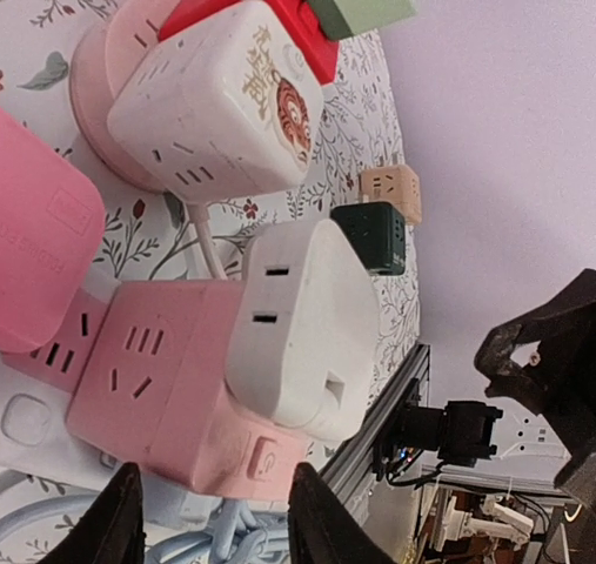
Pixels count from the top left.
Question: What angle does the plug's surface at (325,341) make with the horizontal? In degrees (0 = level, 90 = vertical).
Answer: 1 degree

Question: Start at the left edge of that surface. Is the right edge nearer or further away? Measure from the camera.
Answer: Further away

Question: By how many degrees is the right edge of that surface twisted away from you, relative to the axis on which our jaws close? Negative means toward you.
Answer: 48

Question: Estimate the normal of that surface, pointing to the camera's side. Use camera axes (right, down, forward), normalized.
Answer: [0.86, -0.01, -0.51]

